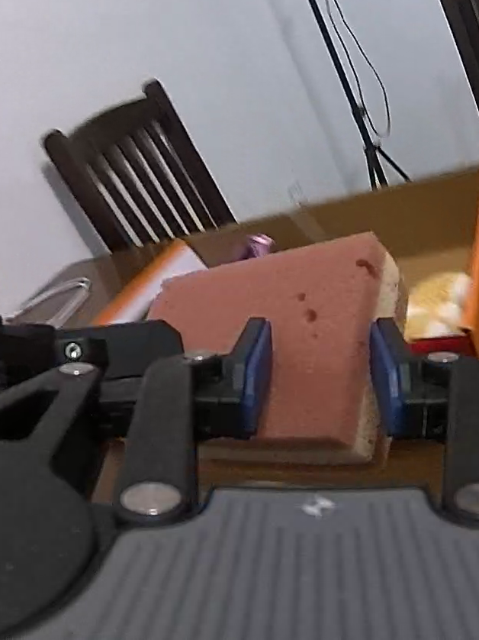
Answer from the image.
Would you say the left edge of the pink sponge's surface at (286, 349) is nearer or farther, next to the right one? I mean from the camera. Farther
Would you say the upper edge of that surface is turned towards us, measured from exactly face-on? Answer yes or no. No
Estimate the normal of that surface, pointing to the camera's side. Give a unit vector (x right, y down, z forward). [-0.53, -0.55, -0.64]
